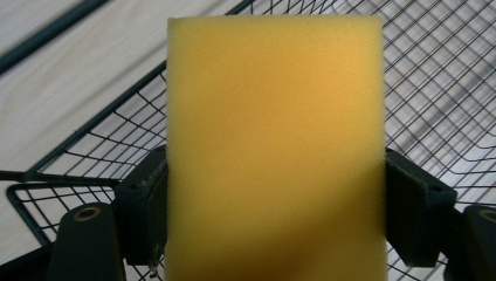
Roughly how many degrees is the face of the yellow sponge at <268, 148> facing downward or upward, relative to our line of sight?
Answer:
3 degrees downward
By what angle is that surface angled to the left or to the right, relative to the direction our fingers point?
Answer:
0 degrees
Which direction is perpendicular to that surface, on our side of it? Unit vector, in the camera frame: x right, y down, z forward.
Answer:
x=0.00, y=0.02, z=-1.00
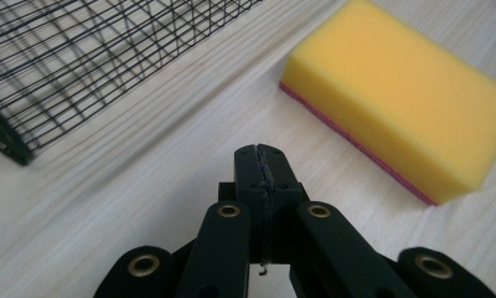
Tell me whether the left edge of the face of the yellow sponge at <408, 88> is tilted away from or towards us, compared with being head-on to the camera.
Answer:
towards us
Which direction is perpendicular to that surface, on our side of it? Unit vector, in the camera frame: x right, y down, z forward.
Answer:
x=0.12, y=-0.38, z=-0.92
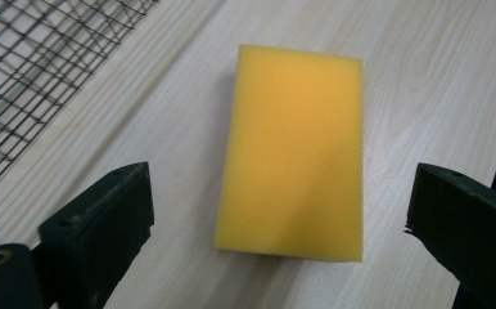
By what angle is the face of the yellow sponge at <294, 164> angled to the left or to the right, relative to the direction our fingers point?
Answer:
5 degrees to the right
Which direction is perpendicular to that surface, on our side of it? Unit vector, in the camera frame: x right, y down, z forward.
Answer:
x=0.04, y=-0.27, z=-0.96
